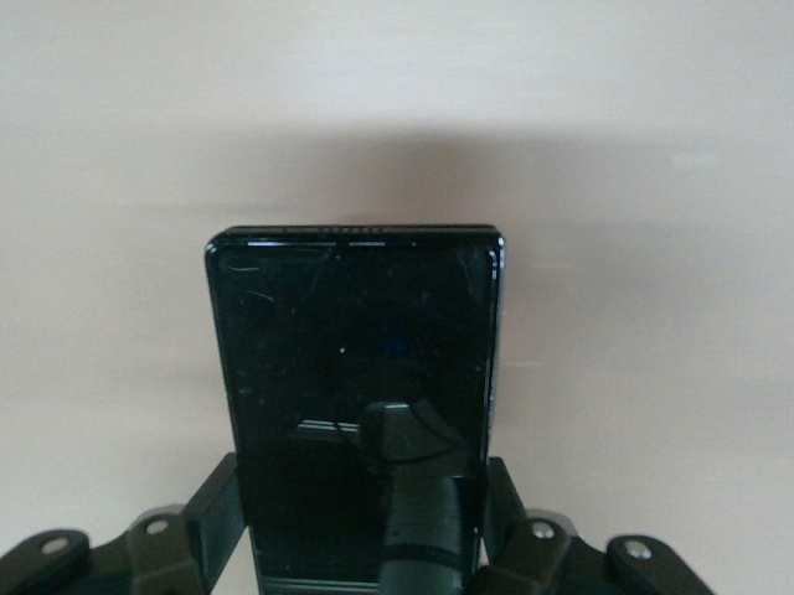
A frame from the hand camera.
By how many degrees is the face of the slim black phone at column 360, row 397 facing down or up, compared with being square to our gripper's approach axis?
down by 11°

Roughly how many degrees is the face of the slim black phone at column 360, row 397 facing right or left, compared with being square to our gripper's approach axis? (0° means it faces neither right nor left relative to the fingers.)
left by 3°

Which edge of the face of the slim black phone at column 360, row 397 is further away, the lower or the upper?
lower

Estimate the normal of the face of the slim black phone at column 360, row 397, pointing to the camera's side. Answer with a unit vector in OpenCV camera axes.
x=-0.05, y=0.30, z=-0.95

